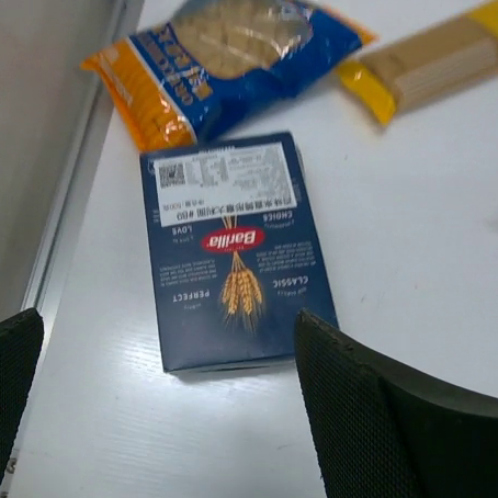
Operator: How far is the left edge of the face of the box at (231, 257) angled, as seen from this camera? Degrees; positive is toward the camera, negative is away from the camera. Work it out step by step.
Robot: Normal (right, down, forward): x=0.07, y=-0.36, z=-0.93
Result: 2
